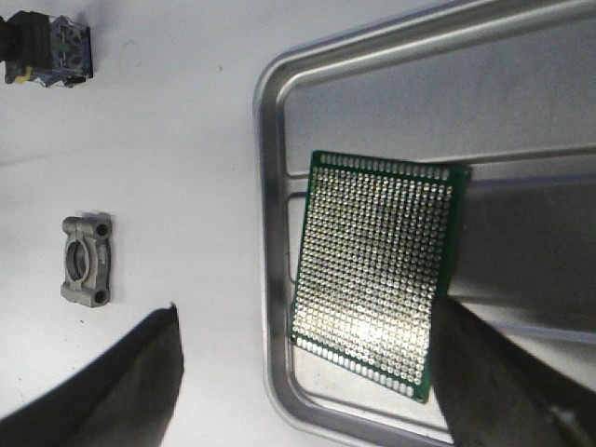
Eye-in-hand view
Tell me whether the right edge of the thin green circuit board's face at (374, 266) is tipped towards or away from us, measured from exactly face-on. Towards us.
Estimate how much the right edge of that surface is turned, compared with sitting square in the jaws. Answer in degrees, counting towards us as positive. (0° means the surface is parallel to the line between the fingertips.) 36
